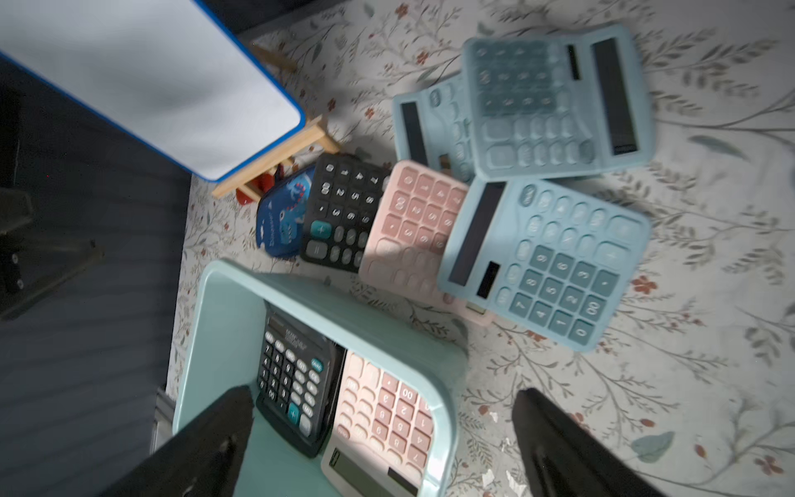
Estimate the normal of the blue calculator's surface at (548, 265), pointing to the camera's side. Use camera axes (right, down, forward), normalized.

(-0.19, 0.06, -0.98)

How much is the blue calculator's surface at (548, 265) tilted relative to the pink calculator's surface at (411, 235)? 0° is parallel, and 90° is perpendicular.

21 degrees

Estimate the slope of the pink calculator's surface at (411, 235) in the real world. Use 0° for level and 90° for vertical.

38 degrees

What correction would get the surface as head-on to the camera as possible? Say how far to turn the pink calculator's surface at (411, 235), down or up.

turn it up by 8 degrees

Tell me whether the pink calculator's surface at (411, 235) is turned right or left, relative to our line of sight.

right

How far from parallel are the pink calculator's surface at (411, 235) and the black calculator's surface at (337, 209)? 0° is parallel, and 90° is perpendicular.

4 degrees

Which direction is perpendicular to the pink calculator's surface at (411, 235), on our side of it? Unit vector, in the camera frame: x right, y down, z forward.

(0.15, 0.18, -0.97)

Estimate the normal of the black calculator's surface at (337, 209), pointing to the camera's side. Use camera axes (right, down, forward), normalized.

(0.20, 0.13, -0.97)

